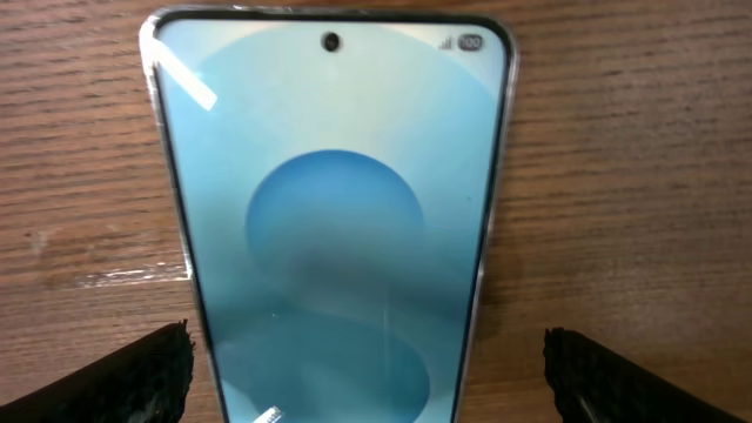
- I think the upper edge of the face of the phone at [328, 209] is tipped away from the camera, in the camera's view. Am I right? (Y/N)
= N
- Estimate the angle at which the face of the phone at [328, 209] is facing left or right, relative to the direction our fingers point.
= 2° right
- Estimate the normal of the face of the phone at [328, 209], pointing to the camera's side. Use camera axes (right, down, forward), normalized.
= x=0.03, y=0.39, z=-0.92
